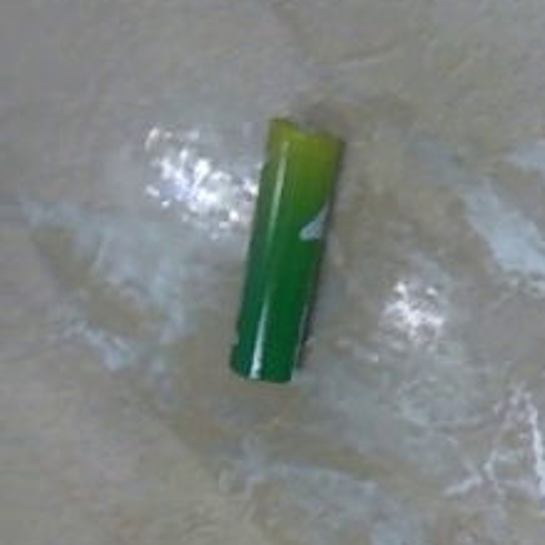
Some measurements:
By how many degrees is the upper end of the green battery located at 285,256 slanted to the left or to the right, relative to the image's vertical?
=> 10° to the right
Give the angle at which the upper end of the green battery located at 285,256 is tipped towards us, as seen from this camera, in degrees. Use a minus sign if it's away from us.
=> 12
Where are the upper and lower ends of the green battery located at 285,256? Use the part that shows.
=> 309,127 and 263,380
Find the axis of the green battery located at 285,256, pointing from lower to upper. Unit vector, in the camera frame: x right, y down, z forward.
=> (0.21, -0.95, -0.23)
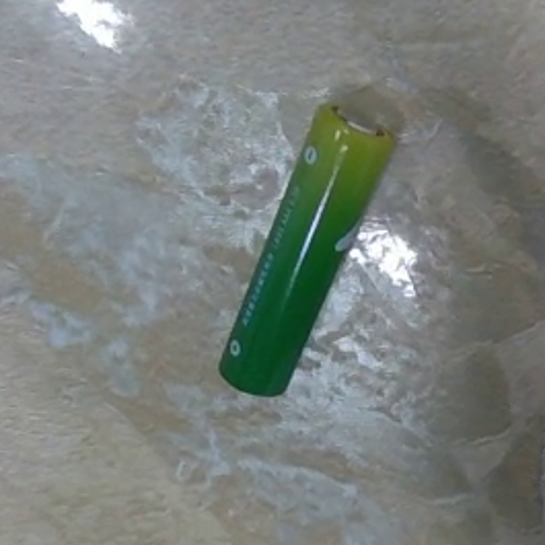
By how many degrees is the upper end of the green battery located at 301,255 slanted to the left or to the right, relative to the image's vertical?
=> 21° to the right
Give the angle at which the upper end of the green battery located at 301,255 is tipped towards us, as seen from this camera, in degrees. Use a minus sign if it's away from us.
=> 23
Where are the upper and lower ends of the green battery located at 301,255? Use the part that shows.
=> 355,115 and 248,393
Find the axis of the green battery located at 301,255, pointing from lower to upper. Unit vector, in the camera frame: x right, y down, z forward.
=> (0.32, -0.85, -0.41)
